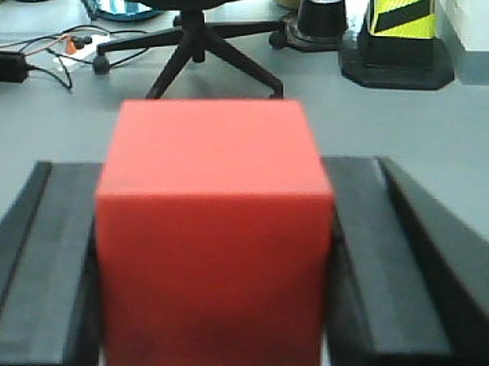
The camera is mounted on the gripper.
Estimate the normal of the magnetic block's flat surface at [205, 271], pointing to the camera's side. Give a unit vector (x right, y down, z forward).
[0.07, 0.57, -0.82]

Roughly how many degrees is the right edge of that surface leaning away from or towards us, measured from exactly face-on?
1° away

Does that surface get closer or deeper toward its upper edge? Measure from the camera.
closer

